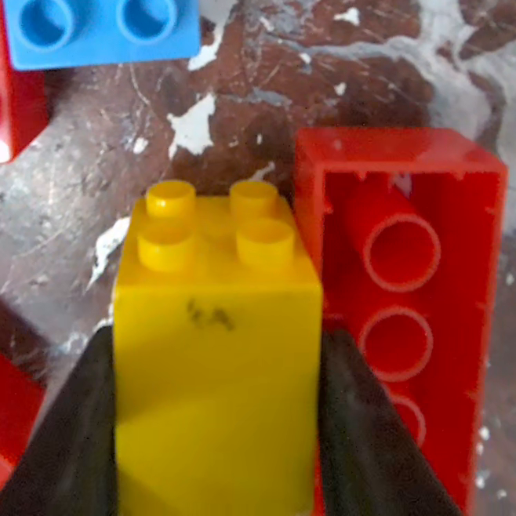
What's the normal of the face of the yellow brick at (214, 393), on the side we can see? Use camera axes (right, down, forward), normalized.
x=0.12, y=0.46, z=-0.88
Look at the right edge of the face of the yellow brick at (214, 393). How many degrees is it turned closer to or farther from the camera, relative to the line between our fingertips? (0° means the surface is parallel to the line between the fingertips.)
farther by 2°
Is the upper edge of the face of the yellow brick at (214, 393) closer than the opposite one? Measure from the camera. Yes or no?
yes
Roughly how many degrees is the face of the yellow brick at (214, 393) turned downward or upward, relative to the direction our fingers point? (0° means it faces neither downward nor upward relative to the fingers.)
up by 19°
